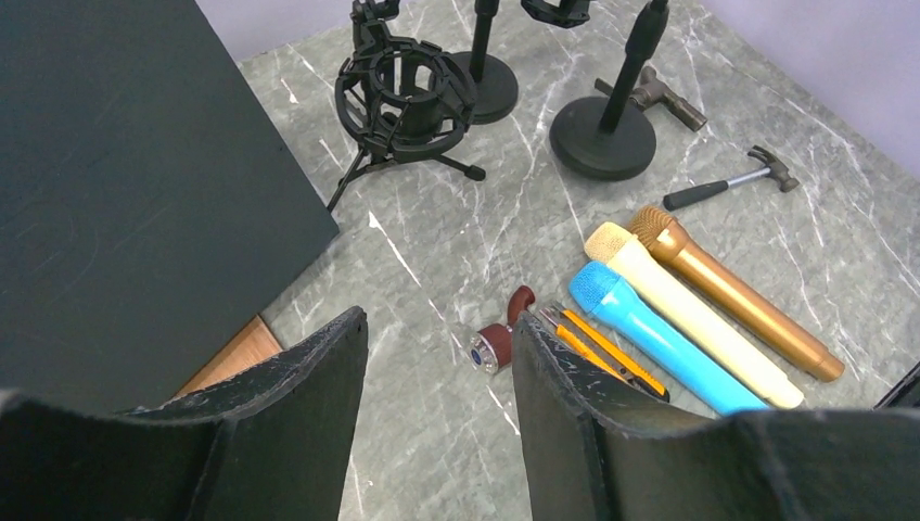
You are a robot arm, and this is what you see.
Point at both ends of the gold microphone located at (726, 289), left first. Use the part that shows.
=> (634, 216) and (837, 377)
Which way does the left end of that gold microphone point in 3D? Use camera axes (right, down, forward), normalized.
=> [-0.76, -0.64, 0.13]
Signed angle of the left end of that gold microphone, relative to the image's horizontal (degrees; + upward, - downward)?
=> 38
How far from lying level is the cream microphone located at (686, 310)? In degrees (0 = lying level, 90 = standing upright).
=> 6°.
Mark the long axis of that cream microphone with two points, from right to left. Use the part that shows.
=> (794, 407) and (596, 230)
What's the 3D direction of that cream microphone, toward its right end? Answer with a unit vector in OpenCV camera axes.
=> [0.71, 0.68, -0.15]
